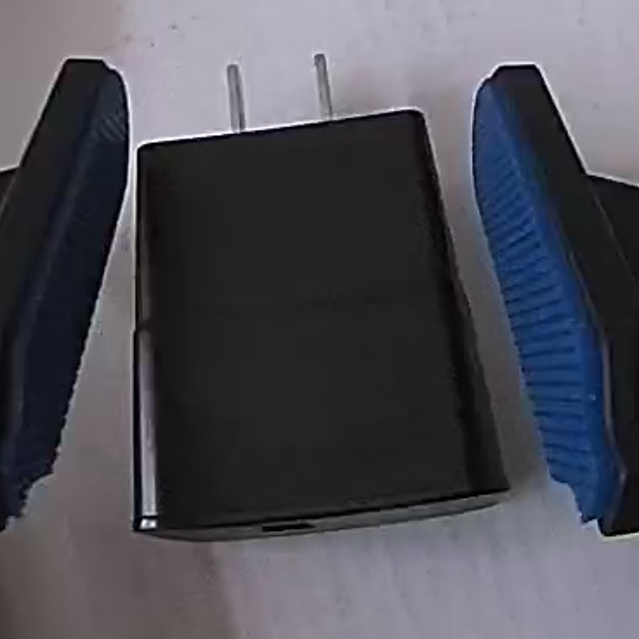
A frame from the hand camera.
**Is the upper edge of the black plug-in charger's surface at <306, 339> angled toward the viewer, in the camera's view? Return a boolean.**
False

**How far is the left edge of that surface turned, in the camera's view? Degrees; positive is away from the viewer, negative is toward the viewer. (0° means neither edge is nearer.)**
5

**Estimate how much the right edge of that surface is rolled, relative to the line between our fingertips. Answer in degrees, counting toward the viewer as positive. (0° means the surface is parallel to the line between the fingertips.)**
6

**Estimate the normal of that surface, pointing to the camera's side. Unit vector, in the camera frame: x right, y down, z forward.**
x=-0.07, y=-0.28, z=-0.96

